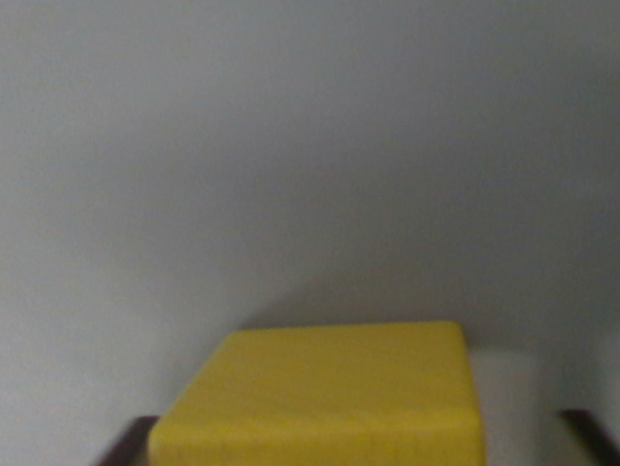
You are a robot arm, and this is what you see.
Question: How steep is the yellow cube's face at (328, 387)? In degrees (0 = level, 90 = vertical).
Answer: 89°

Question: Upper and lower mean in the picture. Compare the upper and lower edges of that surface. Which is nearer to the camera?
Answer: Lower

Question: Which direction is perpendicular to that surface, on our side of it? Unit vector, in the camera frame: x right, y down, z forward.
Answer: x=-0.06, y=-0.98, z=-0.18

